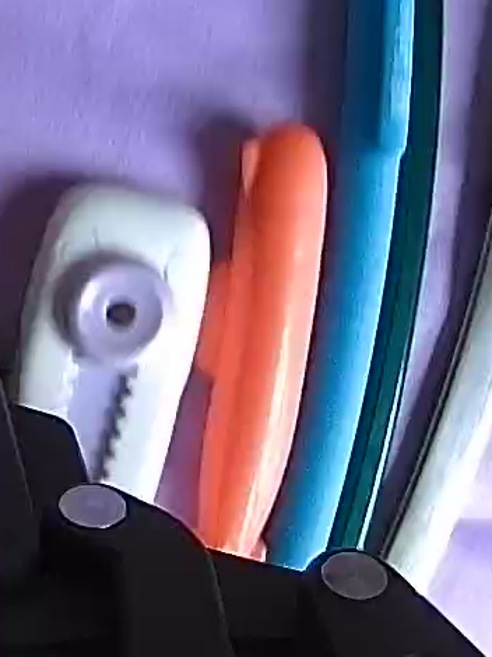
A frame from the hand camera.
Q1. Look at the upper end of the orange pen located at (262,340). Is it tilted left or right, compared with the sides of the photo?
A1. Right.

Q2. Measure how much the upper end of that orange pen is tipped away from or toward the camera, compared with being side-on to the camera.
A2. Toward the camera by 5°.

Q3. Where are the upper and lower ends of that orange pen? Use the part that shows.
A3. (285,123) and (222,552)

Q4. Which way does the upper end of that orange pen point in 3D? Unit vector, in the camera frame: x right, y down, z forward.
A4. (0.12, -0.99, -0.08)

